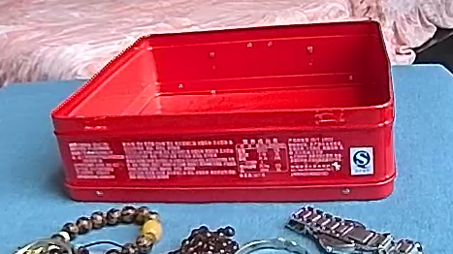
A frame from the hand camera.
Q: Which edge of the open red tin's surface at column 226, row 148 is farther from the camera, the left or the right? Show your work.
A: Normal (right, down, forward): (-0.20, 0.39, -0.90)
Result: The left edge
